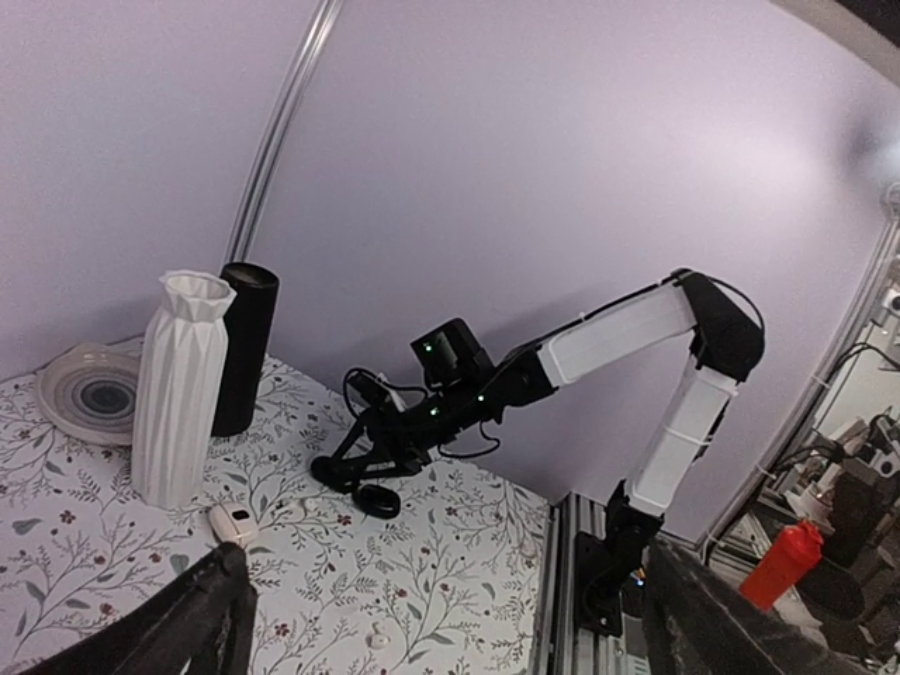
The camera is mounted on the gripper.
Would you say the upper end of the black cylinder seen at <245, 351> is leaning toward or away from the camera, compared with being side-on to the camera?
Toward the camera

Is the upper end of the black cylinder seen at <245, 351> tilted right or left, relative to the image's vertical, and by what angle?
Right by 10 degrees

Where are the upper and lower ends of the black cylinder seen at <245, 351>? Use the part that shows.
<262, 265> and <231, 438>

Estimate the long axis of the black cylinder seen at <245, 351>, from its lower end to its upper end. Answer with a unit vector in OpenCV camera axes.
[0.32, -0.89, -0.31]

